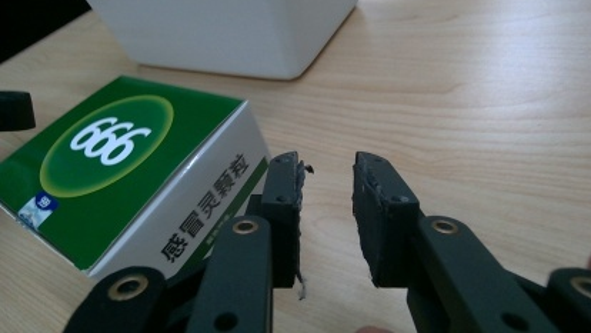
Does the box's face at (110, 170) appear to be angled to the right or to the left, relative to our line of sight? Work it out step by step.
Normal (right, down, forward): x=-0.21, y=-0.62, z=-0.76
Result: to the left
